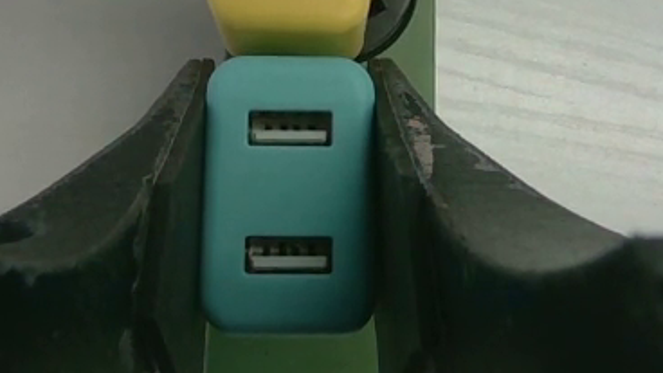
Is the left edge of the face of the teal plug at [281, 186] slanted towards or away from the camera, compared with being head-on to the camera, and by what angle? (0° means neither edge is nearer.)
0°.
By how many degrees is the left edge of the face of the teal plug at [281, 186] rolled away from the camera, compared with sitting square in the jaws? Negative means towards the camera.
-2
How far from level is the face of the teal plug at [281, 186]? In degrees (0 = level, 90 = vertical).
1°.
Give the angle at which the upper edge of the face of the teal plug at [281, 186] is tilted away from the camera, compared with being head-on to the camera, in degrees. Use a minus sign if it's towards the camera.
2
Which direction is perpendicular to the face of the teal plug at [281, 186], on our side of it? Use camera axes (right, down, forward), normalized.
[0.07, -0.03, -1.00]
